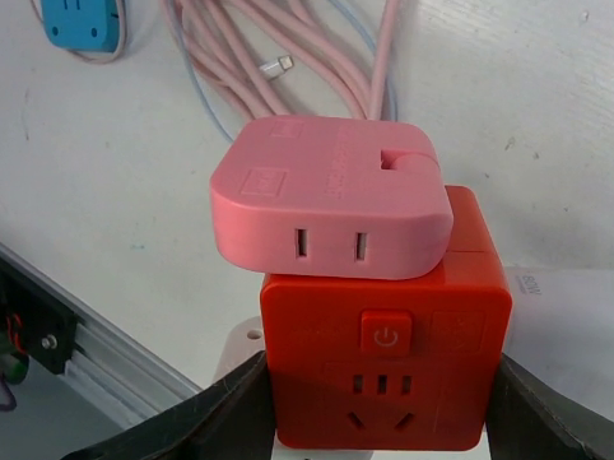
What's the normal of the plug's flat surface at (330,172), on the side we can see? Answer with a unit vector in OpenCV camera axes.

x=-0.01, y=-0.84, z=-0.54

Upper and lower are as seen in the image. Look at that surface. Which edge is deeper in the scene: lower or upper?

the upper edge

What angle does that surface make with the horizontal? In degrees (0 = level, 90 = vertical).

70°

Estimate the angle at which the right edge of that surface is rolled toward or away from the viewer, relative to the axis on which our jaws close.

5° away from the viewer

